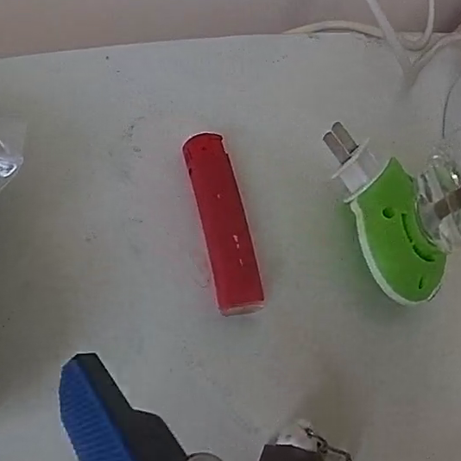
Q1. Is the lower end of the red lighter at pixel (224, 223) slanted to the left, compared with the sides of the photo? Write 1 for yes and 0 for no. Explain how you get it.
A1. Ends: lower (243, 314); upper (199, 134)
Result: 0

